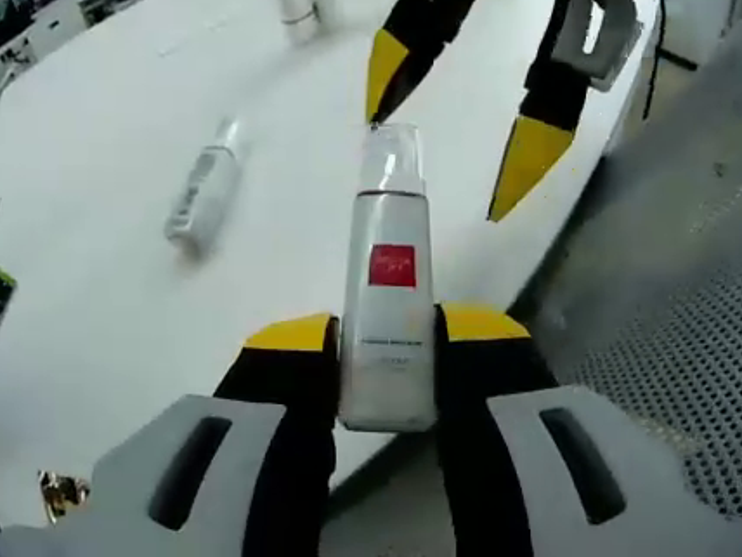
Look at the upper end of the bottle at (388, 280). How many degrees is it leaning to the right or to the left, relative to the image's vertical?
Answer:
2° right.
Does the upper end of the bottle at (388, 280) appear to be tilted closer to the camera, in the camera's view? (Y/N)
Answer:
N
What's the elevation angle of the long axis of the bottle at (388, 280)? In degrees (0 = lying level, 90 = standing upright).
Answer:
2°.
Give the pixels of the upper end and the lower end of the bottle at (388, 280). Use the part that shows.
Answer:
(394, 125) and (382, 431)
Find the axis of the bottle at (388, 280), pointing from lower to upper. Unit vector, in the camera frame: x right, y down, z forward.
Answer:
[0.06, -0.90, 0.43]
